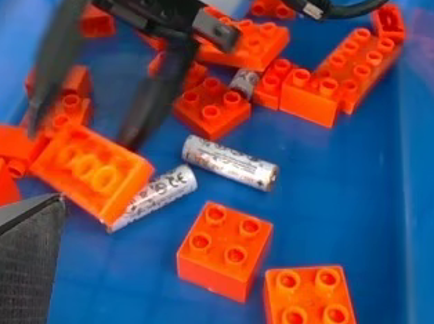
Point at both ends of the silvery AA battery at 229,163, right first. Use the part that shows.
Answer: 275,180 and 183,145
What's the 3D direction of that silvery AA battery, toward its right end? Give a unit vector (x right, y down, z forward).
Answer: x=0.90, y=0.34, z=-0.27
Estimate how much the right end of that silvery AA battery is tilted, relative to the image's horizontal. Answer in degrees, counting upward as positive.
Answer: -21
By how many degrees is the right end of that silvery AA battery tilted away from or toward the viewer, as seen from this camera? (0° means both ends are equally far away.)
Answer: Toward the viewer by 14°
